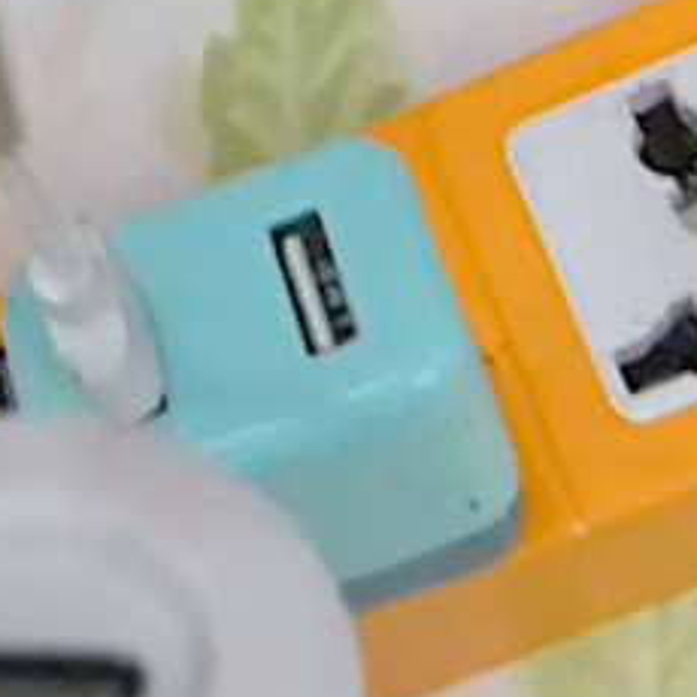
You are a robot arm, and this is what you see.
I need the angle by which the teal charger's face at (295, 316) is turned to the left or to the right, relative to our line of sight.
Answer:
13 deg left
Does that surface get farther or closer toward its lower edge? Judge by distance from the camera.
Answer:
closer
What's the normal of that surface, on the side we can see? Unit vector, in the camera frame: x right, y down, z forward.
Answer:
(-0.19, -0.42, -0.89)
